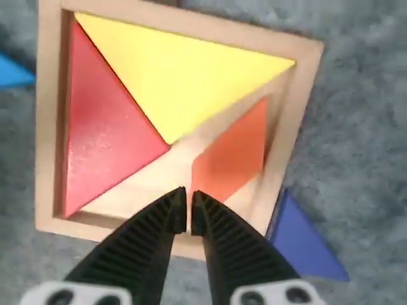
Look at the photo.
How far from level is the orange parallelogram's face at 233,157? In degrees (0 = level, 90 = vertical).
4°
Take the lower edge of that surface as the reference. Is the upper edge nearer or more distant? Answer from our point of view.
Nearer
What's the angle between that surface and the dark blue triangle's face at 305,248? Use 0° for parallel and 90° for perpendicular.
4°
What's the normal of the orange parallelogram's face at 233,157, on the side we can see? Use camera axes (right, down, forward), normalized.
[-0.12, 0.29, -0.95]
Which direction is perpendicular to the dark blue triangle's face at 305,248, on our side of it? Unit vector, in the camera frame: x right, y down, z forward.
[-0.06, 0.34, -0.94]
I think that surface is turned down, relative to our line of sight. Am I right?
Yep
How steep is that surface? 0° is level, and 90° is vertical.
2°
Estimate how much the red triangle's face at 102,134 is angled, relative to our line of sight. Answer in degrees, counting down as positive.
16
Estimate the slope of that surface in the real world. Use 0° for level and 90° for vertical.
3°
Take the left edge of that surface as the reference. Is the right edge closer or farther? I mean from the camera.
Closer
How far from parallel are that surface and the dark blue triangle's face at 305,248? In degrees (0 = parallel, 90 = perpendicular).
2°
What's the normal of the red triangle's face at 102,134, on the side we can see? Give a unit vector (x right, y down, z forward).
[-0.09, 0.30, -0.95]
